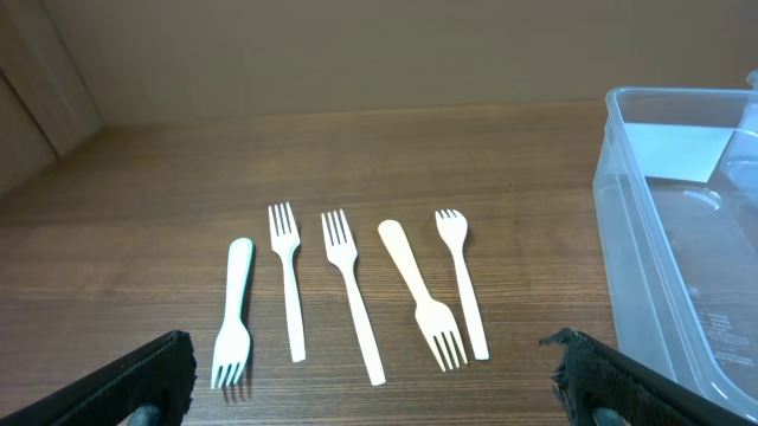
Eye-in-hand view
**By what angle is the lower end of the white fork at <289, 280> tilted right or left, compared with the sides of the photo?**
right by 7°

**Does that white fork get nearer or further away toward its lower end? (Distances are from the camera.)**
nearer

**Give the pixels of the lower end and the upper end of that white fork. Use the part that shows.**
<299, 361> and <280, 203>

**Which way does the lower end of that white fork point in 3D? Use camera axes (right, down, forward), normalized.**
(0.26, 0.59, -0.76)

